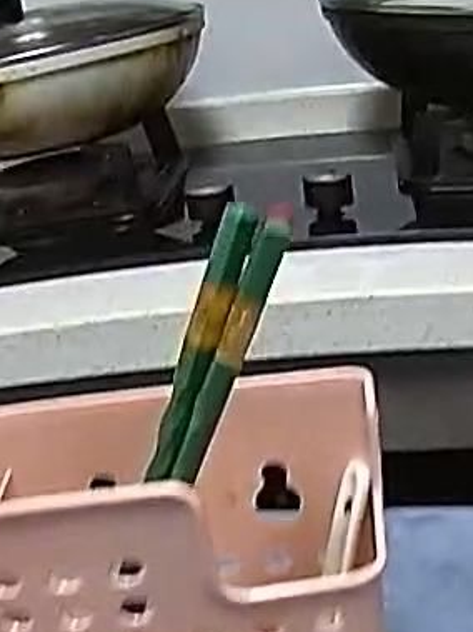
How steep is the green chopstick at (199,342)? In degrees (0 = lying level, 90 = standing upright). 64 deg
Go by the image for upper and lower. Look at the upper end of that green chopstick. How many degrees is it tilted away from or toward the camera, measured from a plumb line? toward the camera by 7 deg
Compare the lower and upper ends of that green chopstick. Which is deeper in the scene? the lower end
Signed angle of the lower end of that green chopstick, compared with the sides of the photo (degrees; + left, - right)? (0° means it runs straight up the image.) 18
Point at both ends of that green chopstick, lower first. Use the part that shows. (154,482) and (245,204)
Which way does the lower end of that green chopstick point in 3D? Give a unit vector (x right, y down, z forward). (-0.29, 0.86, 0.41)
